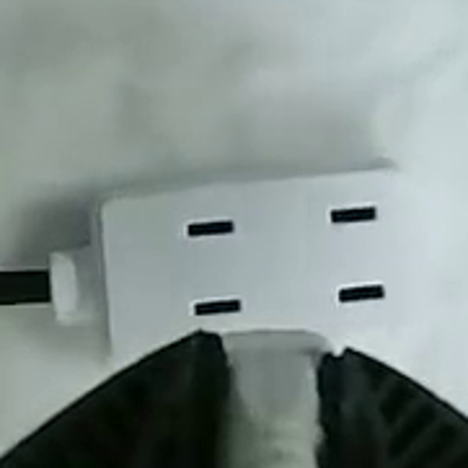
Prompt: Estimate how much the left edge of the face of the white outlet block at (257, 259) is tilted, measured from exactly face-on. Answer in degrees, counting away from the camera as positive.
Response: -2

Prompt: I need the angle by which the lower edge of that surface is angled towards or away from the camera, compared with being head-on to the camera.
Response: 5° towards

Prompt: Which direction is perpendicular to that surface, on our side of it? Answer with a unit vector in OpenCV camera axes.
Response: [0.01, -0.11, -0.99]

